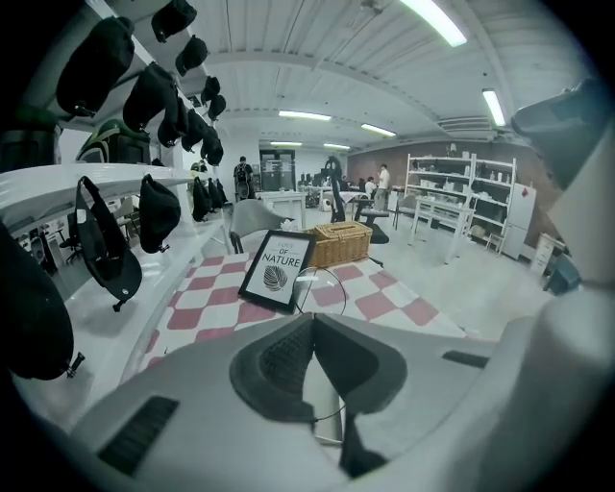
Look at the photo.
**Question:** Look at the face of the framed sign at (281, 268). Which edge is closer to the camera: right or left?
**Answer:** the right edge

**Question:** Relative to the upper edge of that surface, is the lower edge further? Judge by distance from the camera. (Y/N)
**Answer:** N

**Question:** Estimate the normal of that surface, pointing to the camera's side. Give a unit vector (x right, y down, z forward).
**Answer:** (-0.19, -0.54, -0.82)

